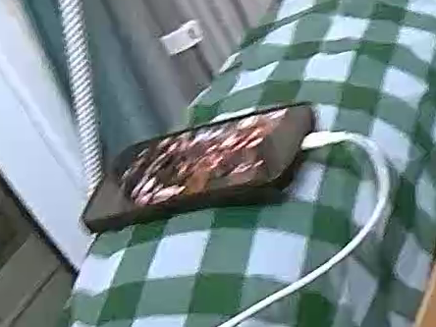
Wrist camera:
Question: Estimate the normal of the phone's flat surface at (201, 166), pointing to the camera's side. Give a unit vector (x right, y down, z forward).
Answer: (-0.43, -0.76, -0.49)

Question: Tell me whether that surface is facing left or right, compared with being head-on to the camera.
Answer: left

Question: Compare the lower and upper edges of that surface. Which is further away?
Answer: the upper edge

